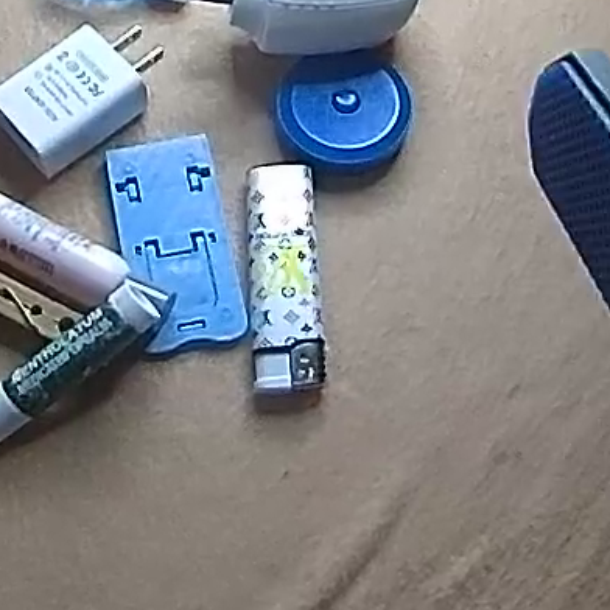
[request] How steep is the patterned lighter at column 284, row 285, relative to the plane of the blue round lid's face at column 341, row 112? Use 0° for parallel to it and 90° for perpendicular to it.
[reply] 1 degree
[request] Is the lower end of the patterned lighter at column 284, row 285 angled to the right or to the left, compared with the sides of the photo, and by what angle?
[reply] 3 degrees to the right
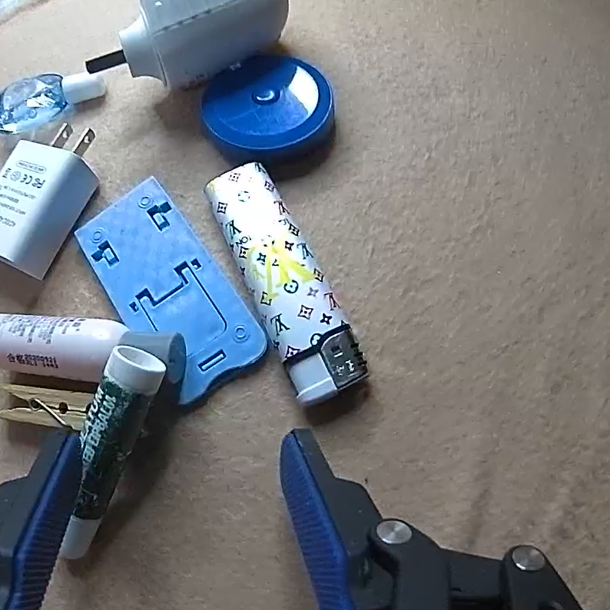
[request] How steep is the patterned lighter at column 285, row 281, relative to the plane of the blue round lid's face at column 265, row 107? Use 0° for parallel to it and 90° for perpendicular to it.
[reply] 0 degrees
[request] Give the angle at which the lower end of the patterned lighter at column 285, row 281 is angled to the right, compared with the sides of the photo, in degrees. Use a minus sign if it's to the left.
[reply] 27
